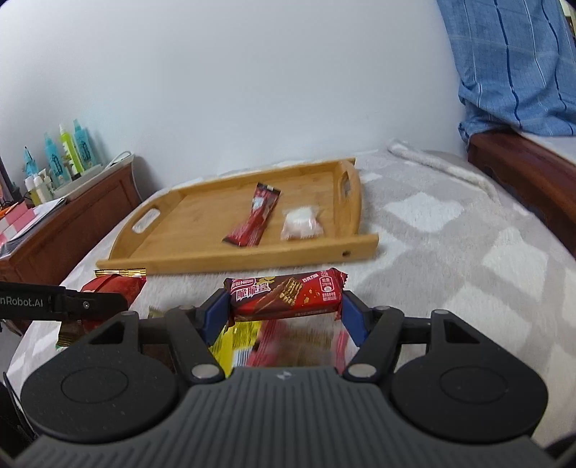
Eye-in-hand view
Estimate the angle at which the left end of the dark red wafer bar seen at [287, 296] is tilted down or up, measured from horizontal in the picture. down by 7 degrees
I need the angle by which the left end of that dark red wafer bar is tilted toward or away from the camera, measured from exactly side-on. toward by 3 degrees
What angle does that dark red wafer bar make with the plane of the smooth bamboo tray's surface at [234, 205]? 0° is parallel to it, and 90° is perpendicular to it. 10 degrees
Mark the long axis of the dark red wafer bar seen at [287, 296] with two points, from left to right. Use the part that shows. [226, 302] and [348, 288]
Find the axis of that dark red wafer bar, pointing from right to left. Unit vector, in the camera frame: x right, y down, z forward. x=-0.99, y=0.11, z=-0.08
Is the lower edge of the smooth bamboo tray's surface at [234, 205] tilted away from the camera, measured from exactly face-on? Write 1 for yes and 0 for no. 0
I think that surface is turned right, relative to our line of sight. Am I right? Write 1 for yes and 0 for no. 0
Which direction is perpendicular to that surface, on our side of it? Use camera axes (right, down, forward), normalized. x=-0.22, y=-0.84, z=-0.50
